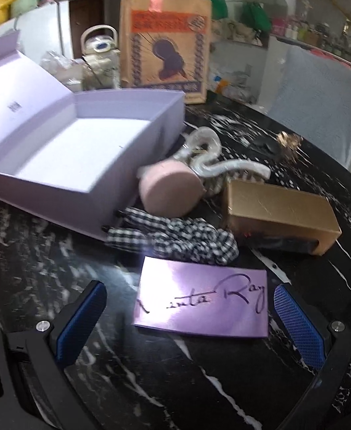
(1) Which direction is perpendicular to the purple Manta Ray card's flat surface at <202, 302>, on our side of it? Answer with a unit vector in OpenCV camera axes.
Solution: (-0.02, -0.56, -0.83)
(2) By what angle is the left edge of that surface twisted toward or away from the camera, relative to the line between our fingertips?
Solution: Toward by 1 deg.
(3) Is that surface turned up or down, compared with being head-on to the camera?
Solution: Up.
